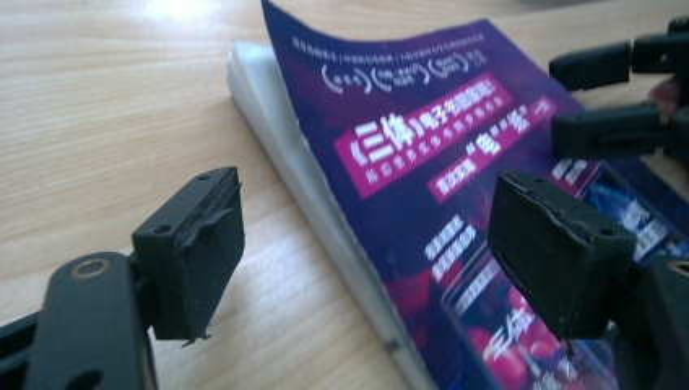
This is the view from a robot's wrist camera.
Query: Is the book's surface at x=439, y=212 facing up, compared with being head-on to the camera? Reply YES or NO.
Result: YES
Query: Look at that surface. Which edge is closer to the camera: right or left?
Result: The left edge
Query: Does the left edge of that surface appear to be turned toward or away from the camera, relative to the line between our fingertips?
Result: Toward the camera
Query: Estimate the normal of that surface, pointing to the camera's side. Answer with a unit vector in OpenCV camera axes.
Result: x=0.29, y=-0.50, z=-0.82
